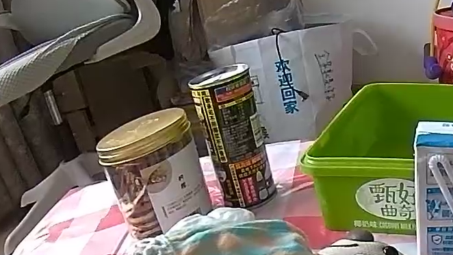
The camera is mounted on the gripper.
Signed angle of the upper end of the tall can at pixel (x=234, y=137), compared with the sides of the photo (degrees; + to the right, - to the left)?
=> -15
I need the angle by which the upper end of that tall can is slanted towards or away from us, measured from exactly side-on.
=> 19° towards.
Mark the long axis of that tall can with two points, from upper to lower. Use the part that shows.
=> (x=217, y=68) and (x=254, y=206)
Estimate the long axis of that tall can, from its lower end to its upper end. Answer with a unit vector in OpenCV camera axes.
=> x=-0.27, y=-0.91, z=-0.30
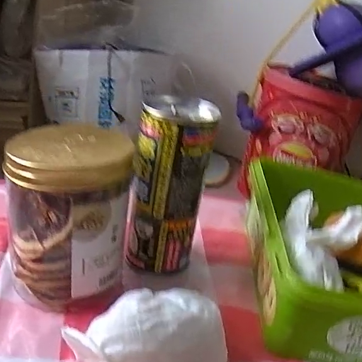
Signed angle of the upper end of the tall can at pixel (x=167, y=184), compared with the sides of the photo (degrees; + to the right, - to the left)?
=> 9
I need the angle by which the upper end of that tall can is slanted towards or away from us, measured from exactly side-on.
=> 25° towards.
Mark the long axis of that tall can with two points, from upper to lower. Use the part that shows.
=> (x=182, y=94) and (x=153, y=274)
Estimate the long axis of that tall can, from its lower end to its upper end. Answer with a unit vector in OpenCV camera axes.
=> x=0.15, y=-0.91, z=-0.40
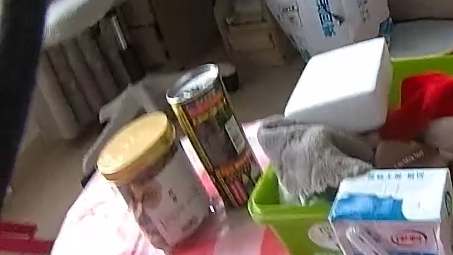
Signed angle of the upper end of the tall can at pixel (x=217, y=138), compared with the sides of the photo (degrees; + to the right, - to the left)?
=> -25
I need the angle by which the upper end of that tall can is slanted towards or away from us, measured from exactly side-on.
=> 26° towards.
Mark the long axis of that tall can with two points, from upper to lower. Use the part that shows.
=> (x=188, y=72) and (x=249, y=203)
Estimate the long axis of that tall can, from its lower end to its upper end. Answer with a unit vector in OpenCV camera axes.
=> x=-0.40, y=-0.82, z=-0.41
